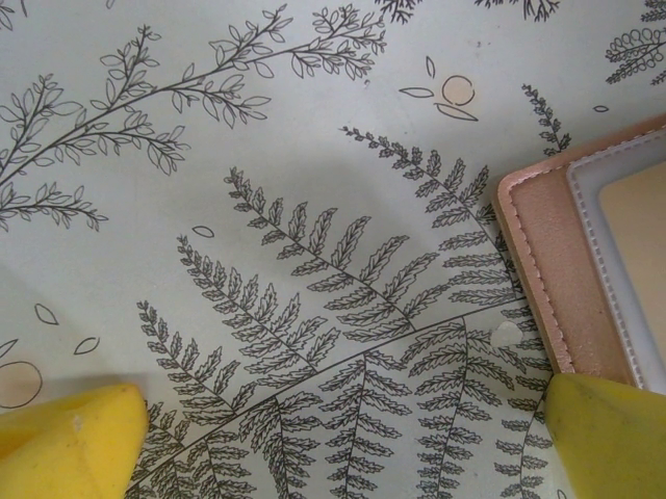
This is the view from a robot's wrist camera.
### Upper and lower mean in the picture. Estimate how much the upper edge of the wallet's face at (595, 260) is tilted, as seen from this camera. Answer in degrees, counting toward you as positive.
0

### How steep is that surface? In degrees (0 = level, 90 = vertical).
3°.

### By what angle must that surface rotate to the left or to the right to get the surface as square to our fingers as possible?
Turn it right by 3°.

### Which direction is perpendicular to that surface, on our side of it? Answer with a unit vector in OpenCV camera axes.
x=-0.07, y=-0.03, z=-1.00

